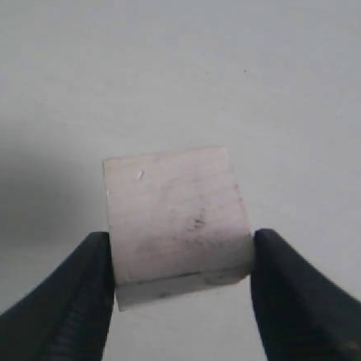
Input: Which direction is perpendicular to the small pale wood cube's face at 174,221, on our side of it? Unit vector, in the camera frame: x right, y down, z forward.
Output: [0.08, -0.44, -0.89]
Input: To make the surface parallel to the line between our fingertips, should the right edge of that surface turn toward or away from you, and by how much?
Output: Turn it toward me by 2 deg
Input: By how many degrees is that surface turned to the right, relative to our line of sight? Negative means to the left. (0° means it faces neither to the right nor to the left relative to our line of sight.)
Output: 4
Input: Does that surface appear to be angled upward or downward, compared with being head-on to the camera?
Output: Upward
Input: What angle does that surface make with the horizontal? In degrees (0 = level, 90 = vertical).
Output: 7 deg
